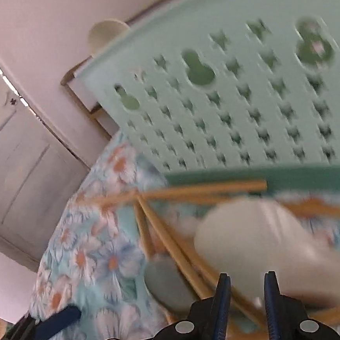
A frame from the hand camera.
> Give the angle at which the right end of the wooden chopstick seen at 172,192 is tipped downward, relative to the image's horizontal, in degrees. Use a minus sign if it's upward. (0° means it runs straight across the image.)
-6
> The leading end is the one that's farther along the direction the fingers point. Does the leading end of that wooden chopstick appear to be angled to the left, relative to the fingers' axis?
Yes.
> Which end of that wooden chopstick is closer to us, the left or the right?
Right.
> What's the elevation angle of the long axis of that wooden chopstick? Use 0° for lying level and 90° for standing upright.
1°.
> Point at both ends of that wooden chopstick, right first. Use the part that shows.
266,184 and 79,204
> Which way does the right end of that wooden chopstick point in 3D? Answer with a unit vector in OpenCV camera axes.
x=0.74, y=-0.12, z=-0.66
